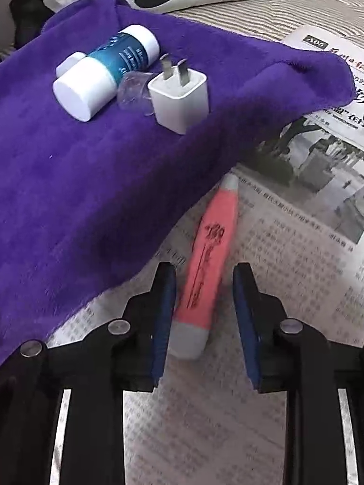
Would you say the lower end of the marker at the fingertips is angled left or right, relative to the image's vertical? left
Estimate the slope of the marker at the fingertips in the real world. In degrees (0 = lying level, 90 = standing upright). 2°
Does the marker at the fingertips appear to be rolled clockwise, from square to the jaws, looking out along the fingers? yes
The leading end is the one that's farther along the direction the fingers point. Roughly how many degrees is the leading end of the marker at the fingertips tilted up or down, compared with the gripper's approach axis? up by 47°
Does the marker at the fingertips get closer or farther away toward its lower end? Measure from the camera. closer
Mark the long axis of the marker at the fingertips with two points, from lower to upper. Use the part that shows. (182, 359) and (230, 173)
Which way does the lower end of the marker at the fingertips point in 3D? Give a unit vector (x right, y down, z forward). x=-0.27, y=0.92, z=-0.29
